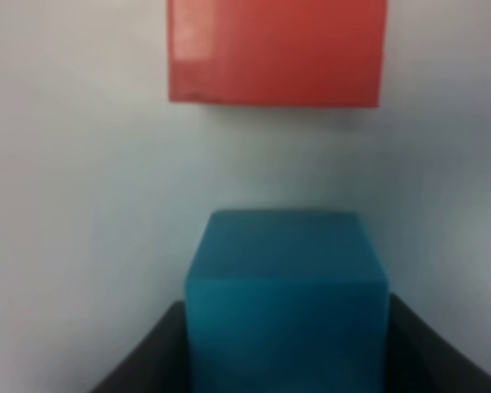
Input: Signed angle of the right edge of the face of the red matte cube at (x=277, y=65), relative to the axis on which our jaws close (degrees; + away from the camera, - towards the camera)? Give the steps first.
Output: Normal (right, down, forward): (0.05, 0.17, -0.98)
Line between the fingertips: (1.00, -0.01, -0.03)
Result: 5
